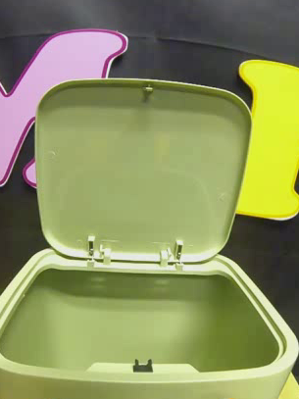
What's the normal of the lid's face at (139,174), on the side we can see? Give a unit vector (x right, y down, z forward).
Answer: [0.05, 0.34, -0.94]
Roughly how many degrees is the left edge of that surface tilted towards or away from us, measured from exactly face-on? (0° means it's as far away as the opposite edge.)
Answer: towards by 1 degree
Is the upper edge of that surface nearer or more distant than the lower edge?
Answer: nearer
